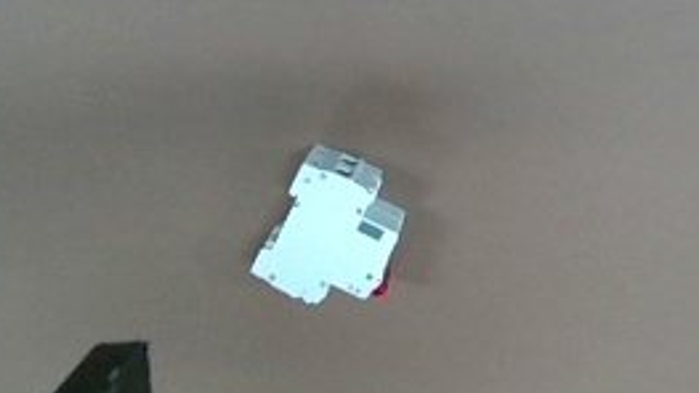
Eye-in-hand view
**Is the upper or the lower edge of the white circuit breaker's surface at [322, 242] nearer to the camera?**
The upper edge

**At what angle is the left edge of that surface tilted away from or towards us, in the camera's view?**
12° away from us

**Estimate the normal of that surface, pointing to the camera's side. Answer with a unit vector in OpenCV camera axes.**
x=-0.17, y=0.31, z=-0.94

